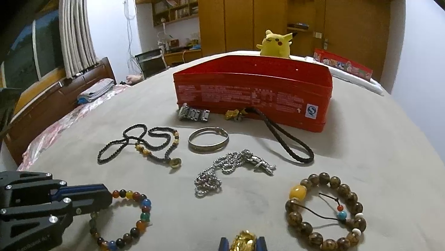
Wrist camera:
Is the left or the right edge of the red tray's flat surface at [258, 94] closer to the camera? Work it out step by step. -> Normal (right, down, forward): x=-0.44, y=0.43, z=-0.79
Result: right
